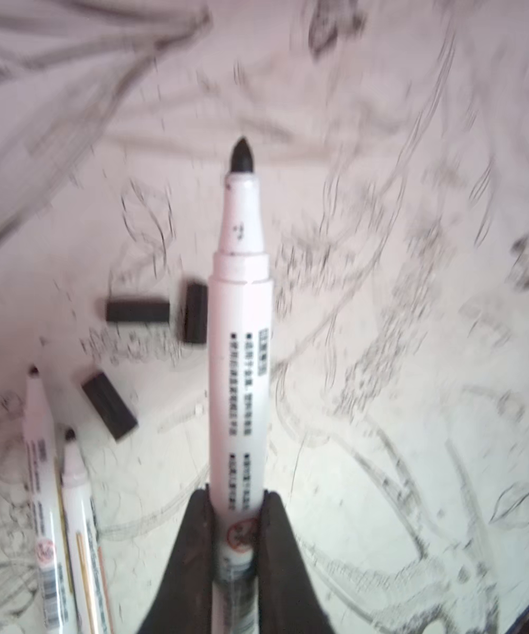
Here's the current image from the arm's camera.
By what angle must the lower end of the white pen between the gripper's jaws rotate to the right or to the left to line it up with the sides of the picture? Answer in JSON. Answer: {"turn": "right", "degrees": 1}
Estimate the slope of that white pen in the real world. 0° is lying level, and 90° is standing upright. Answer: 21°
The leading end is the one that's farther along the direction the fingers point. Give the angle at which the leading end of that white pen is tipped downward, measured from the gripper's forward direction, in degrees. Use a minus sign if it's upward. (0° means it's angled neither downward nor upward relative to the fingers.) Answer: -75
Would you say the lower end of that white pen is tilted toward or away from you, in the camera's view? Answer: Away
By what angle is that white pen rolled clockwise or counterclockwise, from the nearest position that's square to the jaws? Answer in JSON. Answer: {"direction": "CW", "degrees": 1}
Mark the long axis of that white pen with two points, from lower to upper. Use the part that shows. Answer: (234,632) and (242,138)
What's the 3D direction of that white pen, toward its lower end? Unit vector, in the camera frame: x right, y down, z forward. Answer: (-0.03, 0.97, 0.22)
